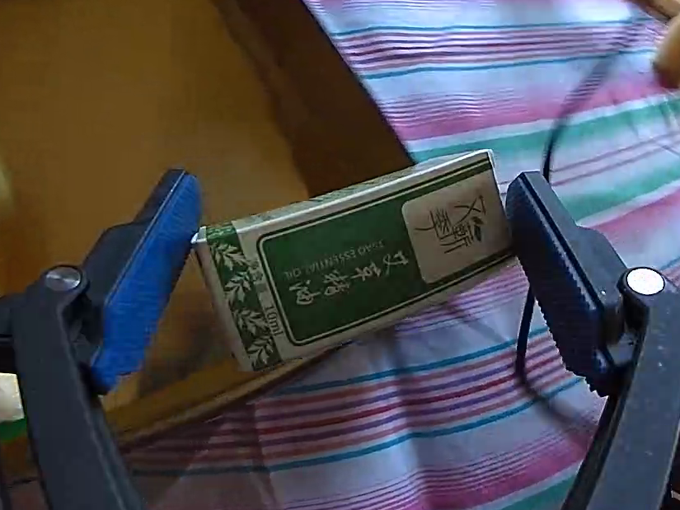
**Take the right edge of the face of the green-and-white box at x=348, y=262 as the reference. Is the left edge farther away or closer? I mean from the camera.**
Closer

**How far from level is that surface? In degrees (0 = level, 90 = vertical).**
17°

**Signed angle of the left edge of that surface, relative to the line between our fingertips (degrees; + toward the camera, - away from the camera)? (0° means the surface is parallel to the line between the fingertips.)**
12

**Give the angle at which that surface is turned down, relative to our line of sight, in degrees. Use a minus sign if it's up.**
2

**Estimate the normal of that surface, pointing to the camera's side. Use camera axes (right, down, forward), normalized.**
x=0.20, y=0.02, z=-0.98

